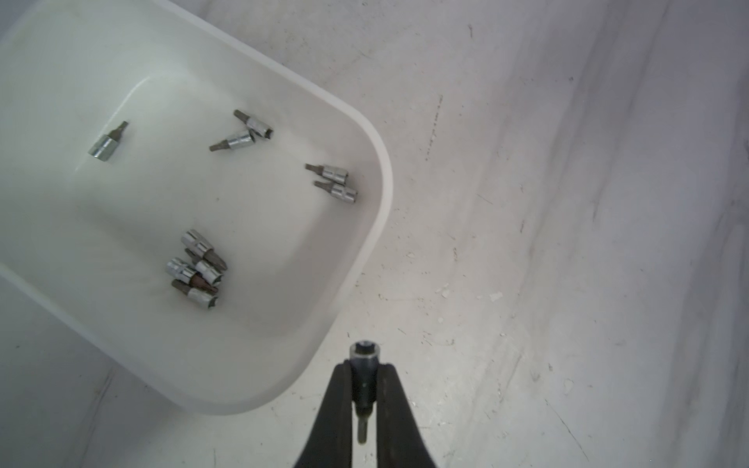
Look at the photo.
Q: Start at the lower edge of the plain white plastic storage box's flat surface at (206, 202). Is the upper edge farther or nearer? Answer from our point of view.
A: farther
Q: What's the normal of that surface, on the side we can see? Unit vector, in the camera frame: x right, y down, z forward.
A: [0.02, -0.13, -0.99]
